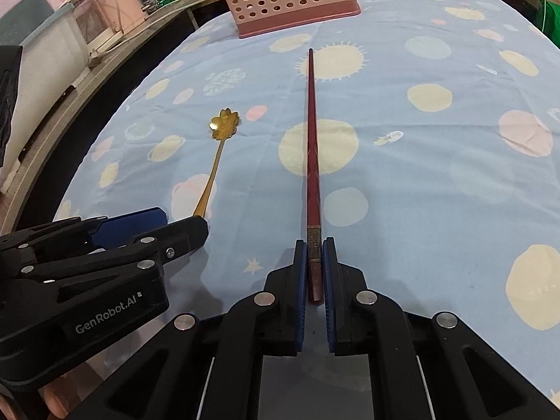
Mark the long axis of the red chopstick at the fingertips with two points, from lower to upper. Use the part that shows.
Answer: <315, 305> and <310, 48>
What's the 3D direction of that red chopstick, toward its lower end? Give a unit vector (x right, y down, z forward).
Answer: [-0.05, 0.86, -0.50]
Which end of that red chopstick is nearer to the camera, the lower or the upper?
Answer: Lower
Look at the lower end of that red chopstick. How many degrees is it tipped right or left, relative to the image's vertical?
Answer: 1 deg right
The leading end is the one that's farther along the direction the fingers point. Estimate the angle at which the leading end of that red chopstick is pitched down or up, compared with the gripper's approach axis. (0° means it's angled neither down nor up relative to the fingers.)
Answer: 39 deg up
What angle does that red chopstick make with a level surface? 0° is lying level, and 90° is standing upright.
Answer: 1 deg
